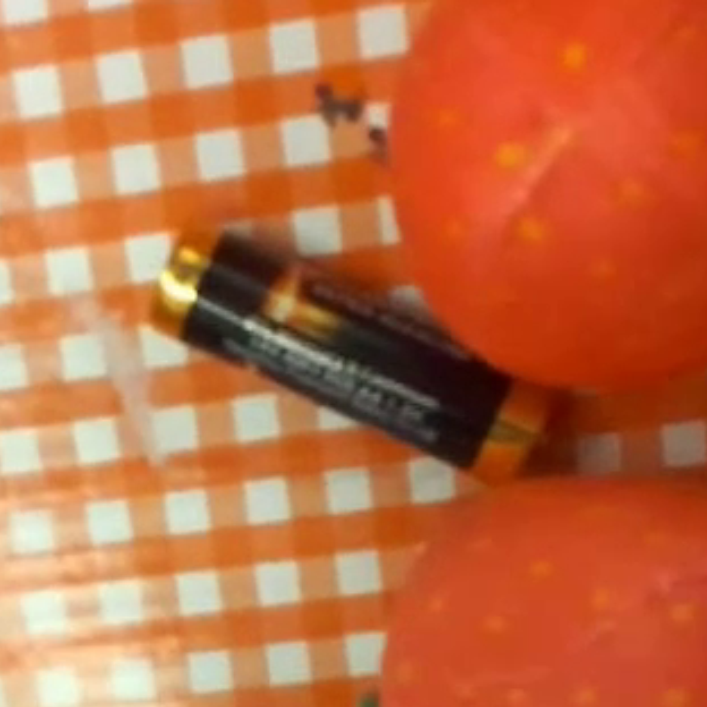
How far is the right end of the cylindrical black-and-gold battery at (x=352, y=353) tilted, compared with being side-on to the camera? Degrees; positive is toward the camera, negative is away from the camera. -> 4
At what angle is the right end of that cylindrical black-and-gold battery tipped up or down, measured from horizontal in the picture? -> down by 27 deg
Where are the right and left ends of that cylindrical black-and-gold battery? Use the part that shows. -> (x=535, y=446) and (x=167, y=259)
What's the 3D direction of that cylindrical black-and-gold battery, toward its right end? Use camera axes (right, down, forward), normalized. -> x=0.89, y=0.45, z=-0.07
